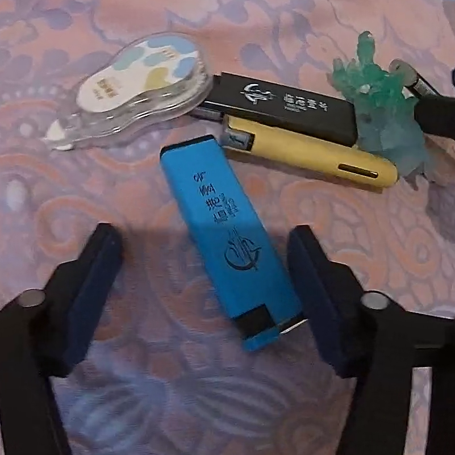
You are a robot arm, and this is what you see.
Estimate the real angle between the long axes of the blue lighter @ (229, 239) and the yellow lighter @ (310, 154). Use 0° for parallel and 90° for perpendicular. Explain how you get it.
Ends: upper (180, 139); lower (279, 338)
Axis, lower to upper (right, down, forward): [-0.43, -0.87, 0.22]
Other ends: right (397, 179); left (221, 129)
Other axis, left to right: [0.95, 0.22, 0.21]
Result: 56 degrees
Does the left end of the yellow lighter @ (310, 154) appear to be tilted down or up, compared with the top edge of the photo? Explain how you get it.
Ends: left (221, 129); right (397, 179)
Result: Up
